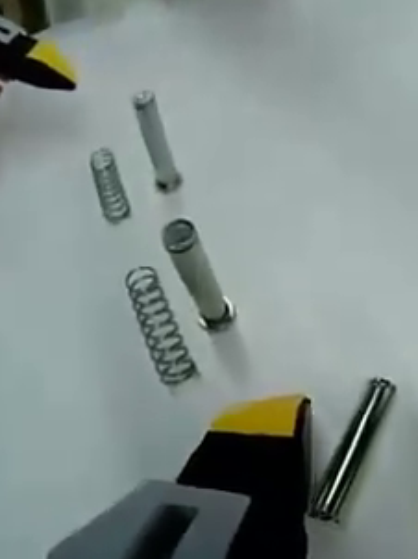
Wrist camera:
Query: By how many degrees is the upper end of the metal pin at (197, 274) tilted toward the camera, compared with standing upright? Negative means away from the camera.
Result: 0
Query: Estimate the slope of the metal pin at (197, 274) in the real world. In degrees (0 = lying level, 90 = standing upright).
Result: 88°
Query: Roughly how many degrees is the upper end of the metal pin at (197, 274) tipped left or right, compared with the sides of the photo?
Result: 27° left
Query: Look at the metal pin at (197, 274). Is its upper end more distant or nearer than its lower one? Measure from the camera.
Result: Nearer
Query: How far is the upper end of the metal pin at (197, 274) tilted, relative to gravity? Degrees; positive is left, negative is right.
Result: 2
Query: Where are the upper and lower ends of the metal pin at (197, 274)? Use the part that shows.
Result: (171, 221) and (225, 327)
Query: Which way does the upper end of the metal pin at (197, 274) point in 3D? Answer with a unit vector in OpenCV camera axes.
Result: (-0.25, -0.51, -0.82)
